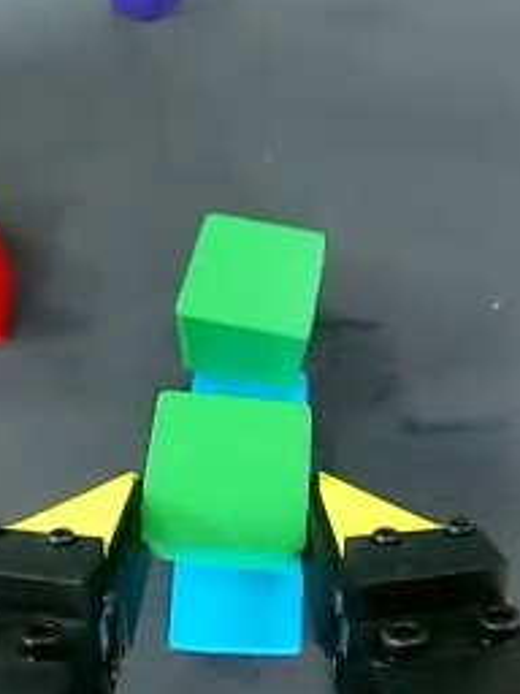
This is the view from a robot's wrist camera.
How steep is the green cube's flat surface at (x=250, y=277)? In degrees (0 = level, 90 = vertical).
1°

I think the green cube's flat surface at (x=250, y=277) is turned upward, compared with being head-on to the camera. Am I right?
Yes

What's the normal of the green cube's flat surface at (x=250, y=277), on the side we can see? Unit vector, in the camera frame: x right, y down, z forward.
x=0.05, y=-0.43, z=-0.90

